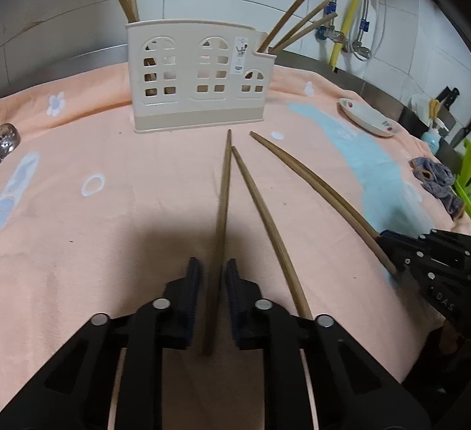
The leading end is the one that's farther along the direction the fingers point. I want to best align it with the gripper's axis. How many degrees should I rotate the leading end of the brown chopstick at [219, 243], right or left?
Turn it left by 8 deg

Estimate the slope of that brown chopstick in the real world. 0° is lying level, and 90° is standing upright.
0 deg

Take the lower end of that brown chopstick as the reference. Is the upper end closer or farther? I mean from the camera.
Farther

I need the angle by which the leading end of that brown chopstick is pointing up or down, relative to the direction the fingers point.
Up by 35 deg

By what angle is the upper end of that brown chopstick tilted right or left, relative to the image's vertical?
Right by 6 deg

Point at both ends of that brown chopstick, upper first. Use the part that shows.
[229, 129] and [206, 356]

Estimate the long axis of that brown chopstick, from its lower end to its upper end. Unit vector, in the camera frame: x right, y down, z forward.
x=0.03, y=-0.77, z=0.64

